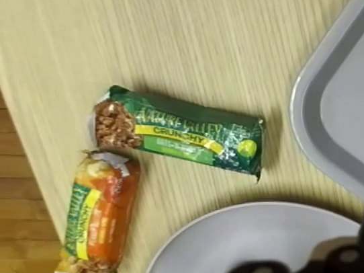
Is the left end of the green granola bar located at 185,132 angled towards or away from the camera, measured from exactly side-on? Away.
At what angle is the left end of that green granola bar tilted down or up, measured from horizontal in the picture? Up by 12°.
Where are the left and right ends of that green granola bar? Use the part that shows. 93,112 and 266,149
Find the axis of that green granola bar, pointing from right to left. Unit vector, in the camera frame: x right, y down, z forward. x=-0.90, y=-0.21, z=0.39
